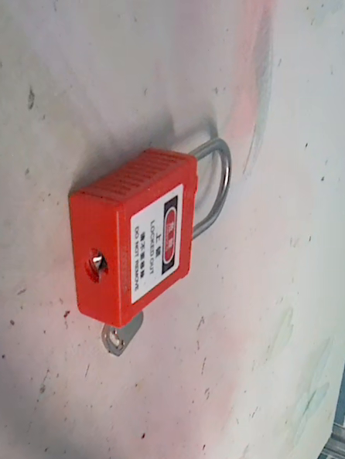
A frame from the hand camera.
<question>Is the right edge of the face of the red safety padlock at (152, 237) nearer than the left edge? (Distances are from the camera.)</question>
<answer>no</answer>
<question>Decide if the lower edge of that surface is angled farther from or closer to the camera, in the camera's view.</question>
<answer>farther from the camera</answer>
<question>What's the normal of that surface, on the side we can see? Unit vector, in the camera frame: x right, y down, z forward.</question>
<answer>x=0.84, y=0.22, z=-0.50</answer>
